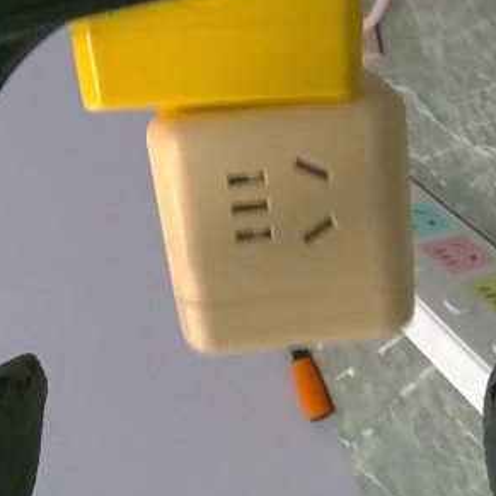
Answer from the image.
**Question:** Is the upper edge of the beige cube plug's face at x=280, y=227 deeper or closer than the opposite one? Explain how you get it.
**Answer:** Normal (right, down, forward): [-0.04, 0.31, -0.95]
Result: closer

